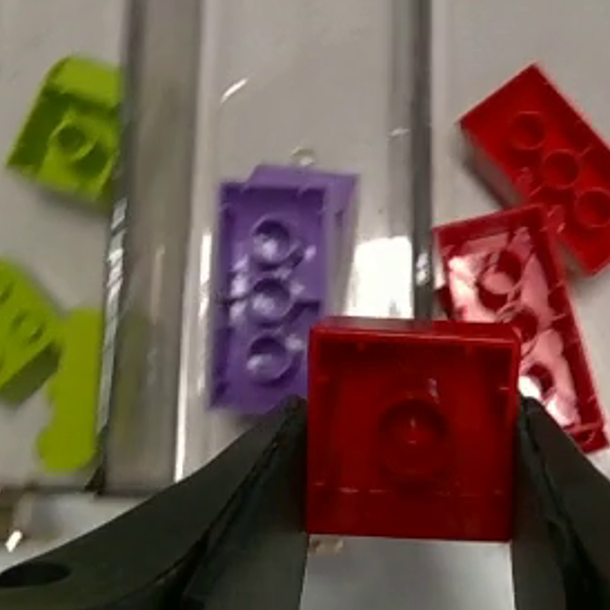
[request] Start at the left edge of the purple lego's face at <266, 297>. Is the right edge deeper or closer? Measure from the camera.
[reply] closer
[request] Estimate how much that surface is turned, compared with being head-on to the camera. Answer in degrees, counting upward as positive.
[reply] 7
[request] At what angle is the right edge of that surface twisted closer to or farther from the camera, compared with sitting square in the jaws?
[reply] 3° farther from the camera
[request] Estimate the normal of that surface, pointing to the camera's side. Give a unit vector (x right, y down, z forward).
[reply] [-0.11, -0.12, -0.99]
